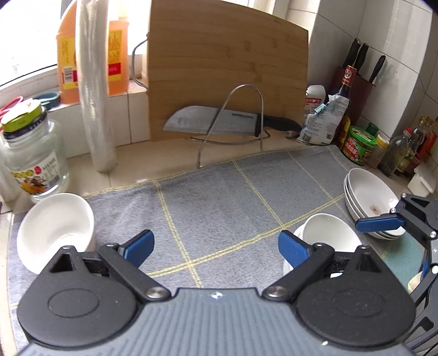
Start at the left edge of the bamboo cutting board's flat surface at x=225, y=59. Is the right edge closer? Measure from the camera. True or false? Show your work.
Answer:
Normal (right, down, forward): x=0.48, y=0.38, z=-0.79
Result: false
